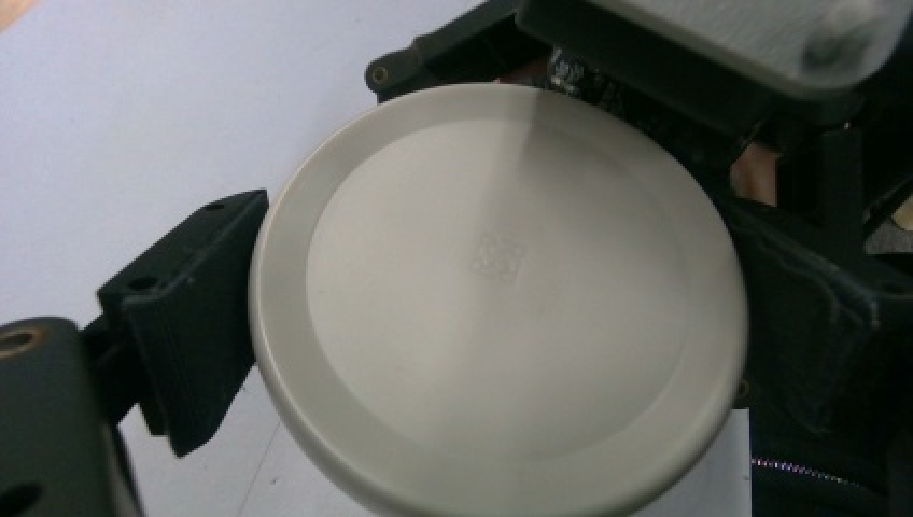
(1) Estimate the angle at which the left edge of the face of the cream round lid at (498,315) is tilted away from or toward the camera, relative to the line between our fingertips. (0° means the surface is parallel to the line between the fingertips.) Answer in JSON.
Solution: {"direction": "toward", "degrees": 1}
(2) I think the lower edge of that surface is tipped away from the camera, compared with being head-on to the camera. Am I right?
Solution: no
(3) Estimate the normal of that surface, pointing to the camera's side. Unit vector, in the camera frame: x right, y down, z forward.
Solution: [0.02, -0.41, -0.91]
